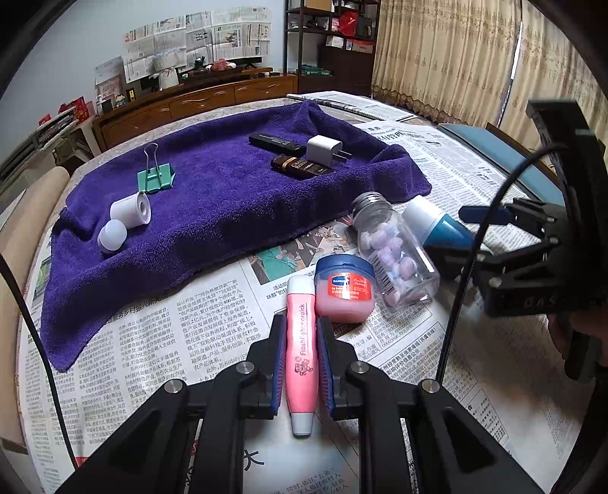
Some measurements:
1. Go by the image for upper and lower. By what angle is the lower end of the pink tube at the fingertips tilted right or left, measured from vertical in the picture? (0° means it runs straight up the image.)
1 deg right
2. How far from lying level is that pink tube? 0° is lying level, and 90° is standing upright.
4 deg
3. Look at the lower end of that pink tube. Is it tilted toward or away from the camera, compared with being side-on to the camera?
Toward
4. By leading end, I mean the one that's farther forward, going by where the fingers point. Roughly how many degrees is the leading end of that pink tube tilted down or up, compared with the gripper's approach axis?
42 deg up
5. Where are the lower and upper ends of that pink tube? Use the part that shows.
x=302, y=435 and x=300, y=275
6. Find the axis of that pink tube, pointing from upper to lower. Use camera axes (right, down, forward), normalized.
[0.02, 0.80, -0.60]
